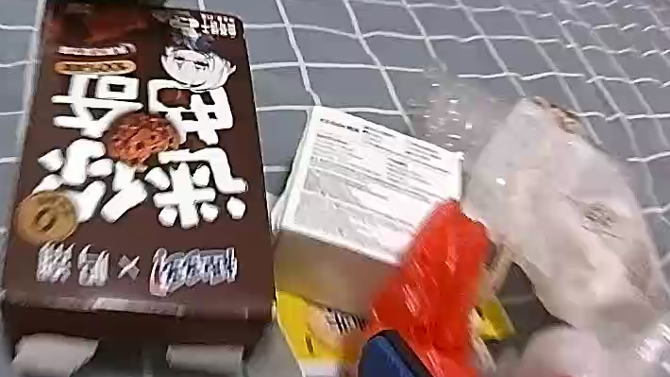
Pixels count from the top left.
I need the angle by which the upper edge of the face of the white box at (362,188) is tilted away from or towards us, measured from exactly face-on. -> 40 degrees away.
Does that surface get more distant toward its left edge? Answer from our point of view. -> No.
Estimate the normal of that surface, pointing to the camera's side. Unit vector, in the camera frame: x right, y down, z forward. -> (0.29, -0.61, -0.74)
